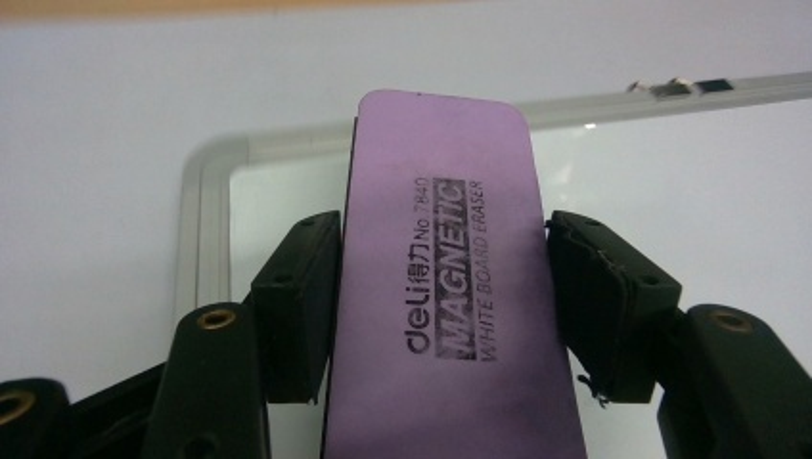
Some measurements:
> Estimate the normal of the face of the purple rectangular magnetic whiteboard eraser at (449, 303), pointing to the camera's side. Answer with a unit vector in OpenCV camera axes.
(0.12, -0.47, -0.87)
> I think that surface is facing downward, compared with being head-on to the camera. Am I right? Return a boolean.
False
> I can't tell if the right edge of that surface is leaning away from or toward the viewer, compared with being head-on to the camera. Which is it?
Away.
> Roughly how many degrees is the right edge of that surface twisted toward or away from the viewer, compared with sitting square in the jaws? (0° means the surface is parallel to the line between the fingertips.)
Away by 7 deg.
